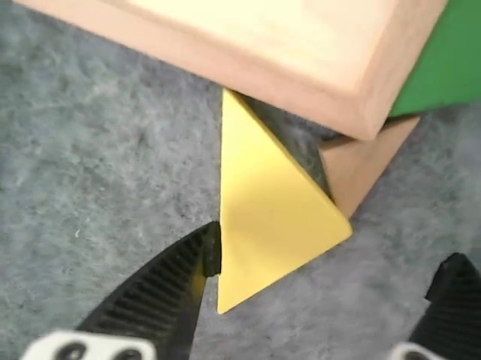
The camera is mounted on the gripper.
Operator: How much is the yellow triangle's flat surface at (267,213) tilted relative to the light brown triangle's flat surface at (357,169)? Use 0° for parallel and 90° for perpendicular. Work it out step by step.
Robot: Normal (right, down, forward): x=-0.13, y=0.38, z=-0.92
Other normal: x=0.09, y=0.35, z=-0.93
Result: 13°.
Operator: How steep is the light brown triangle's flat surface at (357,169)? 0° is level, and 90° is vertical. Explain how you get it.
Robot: Normal (right, down, forward): x=0.09, y=0.35, z=-0.93
Up: x=0.00, y=0.38, z=-0.93
Result: 5°.
